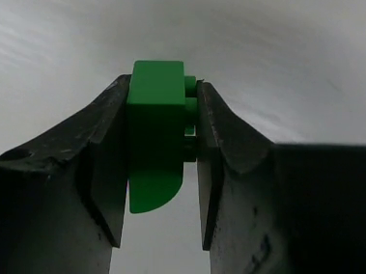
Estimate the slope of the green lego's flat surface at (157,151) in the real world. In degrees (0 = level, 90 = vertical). 4 degrees
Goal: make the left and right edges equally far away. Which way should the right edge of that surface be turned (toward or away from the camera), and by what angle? turn it toward the camera by 1 degree
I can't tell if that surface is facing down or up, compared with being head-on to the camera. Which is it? down
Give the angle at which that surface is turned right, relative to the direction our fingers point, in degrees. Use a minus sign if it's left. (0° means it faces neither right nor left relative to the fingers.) 5
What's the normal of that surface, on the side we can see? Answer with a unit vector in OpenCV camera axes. [0.07, 0.60, -0.79]
